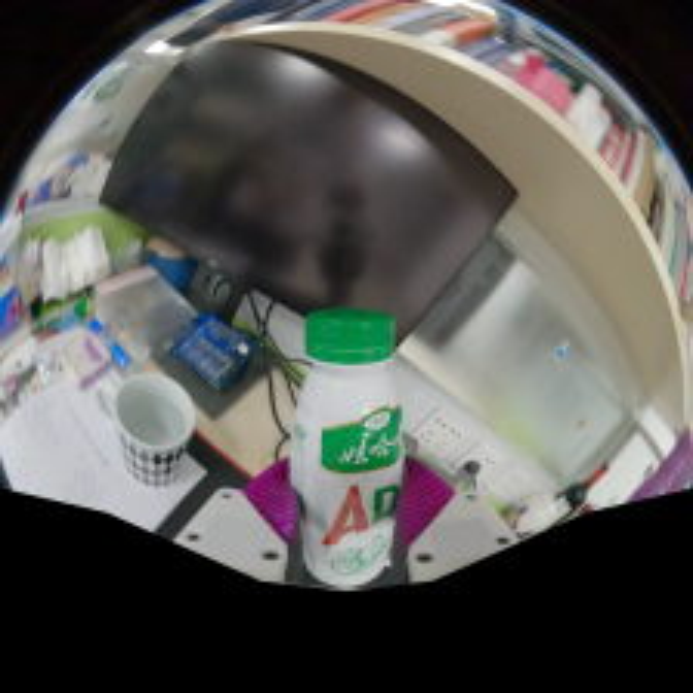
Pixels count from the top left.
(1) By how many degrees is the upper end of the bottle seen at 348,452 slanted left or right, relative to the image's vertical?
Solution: Right by 2 degrees
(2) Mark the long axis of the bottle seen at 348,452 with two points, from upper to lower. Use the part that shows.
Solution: 352,311 and 343,586
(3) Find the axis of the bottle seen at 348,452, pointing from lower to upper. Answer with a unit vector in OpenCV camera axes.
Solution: x=0.03, y=-1.00, z=-0.06
